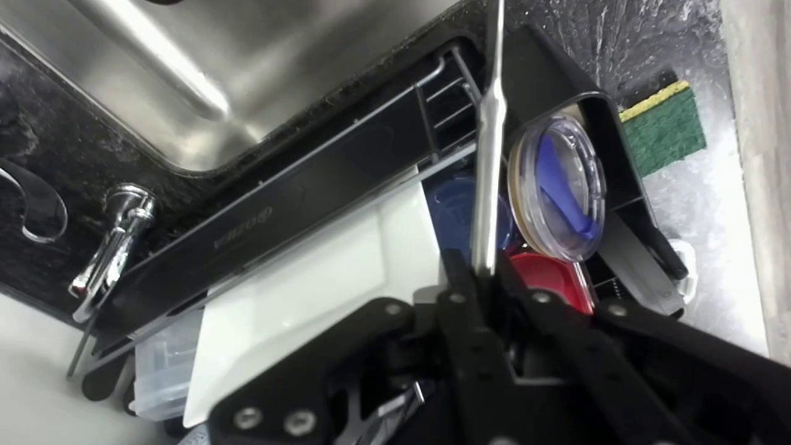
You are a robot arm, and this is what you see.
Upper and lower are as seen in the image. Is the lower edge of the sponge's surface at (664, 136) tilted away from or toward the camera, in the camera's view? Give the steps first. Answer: Normal (right, down, forward): (0.03, 0.67, -0.74)
Result: Away from the camera.
